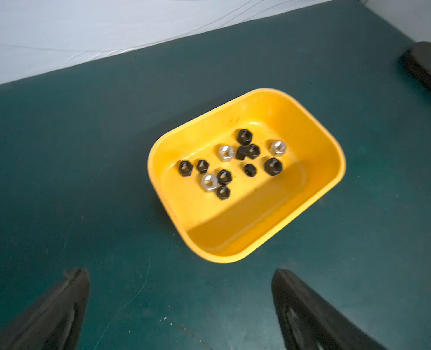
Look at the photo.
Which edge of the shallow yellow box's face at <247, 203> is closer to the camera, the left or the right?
the left edge
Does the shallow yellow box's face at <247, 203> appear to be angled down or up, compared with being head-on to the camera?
up
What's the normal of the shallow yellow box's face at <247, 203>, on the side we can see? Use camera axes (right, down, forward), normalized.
x=0.21, y=-0.41, z=-0.89
